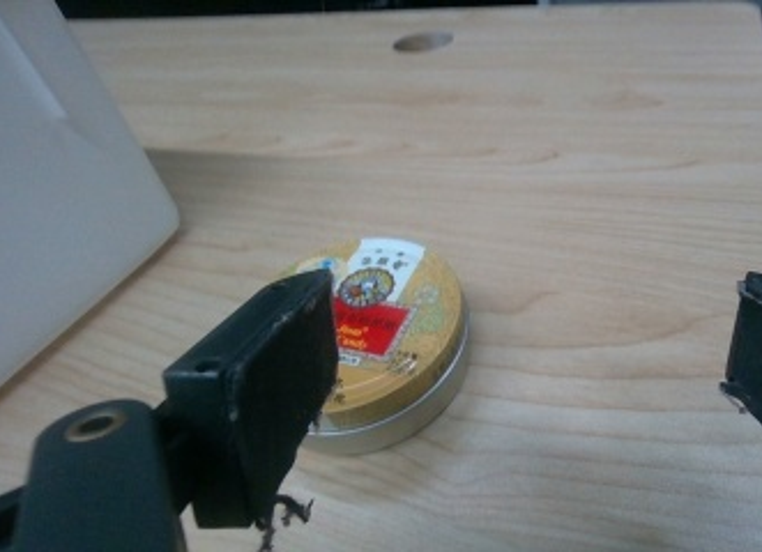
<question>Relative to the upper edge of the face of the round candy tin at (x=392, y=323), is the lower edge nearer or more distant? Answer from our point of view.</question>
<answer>Nearer</answer>
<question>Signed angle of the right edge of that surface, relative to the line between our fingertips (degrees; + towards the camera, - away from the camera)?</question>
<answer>7</answer>
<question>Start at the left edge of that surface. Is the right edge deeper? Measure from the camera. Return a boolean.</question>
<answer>False</answer>
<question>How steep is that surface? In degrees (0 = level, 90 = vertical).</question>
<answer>1 degree</answer>
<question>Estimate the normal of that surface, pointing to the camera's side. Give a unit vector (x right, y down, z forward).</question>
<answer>[-0.25, -0.73, -0.64]</answer>
